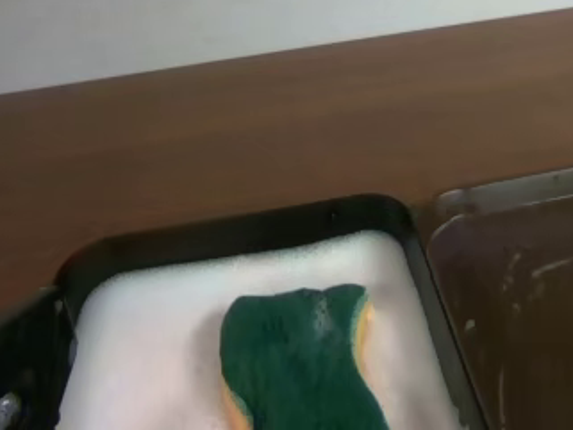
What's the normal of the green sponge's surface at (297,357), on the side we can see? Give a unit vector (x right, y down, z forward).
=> [-0.11, -0.74, -0.66]
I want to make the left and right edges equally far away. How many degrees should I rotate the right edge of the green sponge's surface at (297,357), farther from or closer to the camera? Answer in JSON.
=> {"turn": "farther", "degrees": 8}
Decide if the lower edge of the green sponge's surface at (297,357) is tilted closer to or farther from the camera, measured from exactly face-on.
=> closer
